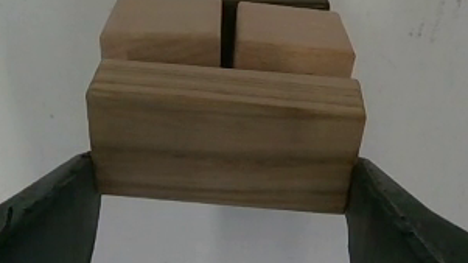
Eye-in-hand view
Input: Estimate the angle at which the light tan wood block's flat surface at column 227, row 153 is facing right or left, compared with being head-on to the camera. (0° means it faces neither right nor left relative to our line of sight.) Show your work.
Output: Normal (right, down, forward): (-0.04, 0.52, -0.85)
Result: 3° left
